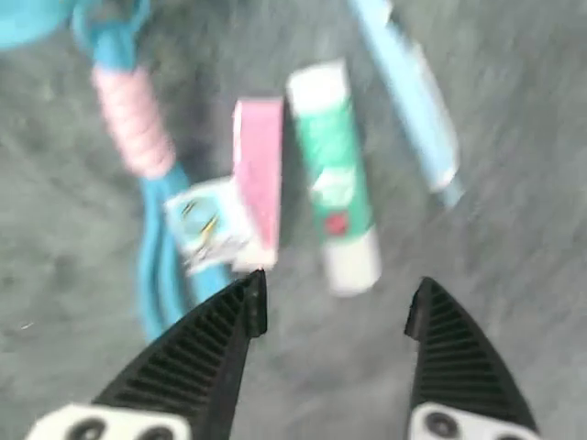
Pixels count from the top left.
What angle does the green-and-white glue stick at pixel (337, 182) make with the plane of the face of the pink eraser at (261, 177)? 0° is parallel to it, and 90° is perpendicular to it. 0°.
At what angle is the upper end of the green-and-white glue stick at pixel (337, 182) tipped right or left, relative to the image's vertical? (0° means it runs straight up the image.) 12° left.
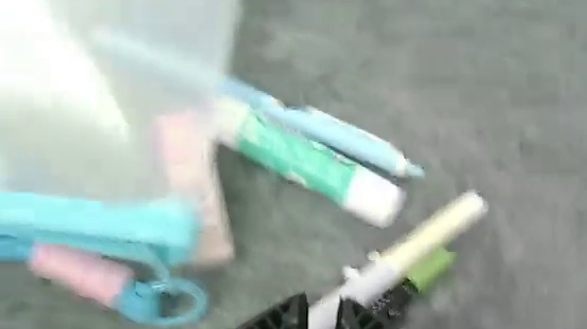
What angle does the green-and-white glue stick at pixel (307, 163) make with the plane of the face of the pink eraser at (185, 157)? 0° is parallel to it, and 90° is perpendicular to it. 0°.
